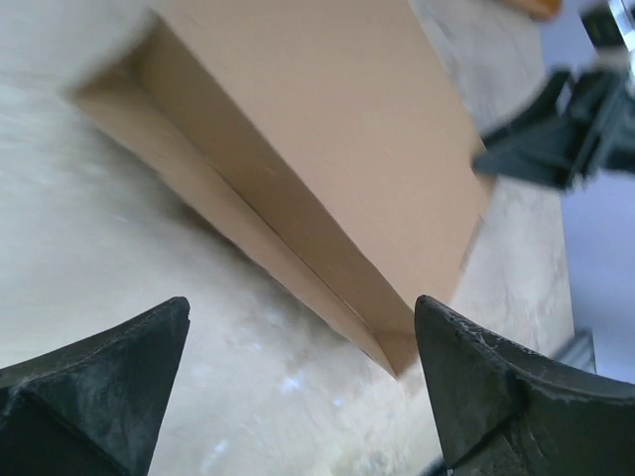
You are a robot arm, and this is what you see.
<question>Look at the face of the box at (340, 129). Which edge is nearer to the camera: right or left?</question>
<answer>the left edge</answer>
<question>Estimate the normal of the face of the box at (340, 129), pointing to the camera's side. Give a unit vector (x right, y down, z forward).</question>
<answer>x=0.63, y=-0.07, z=-0.77</answer>
